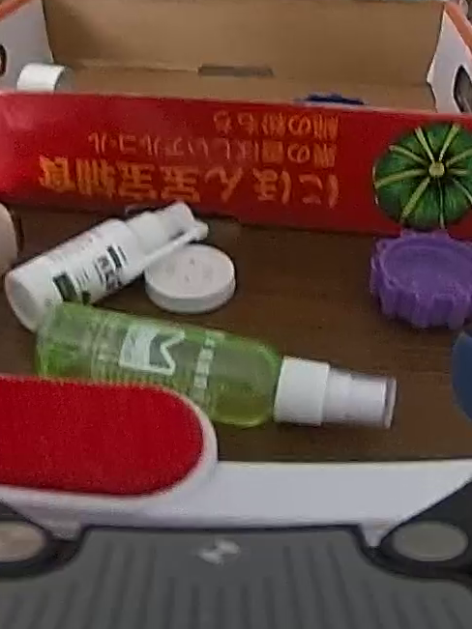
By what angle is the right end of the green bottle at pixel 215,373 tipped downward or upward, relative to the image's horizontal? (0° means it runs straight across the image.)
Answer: 13 deg downward
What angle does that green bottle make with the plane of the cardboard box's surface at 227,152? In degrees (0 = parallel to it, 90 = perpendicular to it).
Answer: 4 deg
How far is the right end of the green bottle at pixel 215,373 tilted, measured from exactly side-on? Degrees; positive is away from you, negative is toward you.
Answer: -5
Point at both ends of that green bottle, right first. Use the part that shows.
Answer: 393,410 and 38,327
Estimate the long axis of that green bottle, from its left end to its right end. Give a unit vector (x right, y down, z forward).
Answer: (0.97, 0.22, -0.07)
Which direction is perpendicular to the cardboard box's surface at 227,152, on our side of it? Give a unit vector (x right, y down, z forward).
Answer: (-0.12, 0.65, -0.75)
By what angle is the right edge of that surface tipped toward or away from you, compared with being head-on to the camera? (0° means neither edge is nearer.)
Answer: 9 deg toward me
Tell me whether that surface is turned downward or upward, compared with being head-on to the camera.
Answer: Downward
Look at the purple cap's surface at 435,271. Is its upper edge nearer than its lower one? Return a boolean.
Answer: False
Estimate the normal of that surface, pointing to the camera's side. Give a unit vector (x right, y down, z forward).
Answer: (-0.01, -0.77, -0.63)
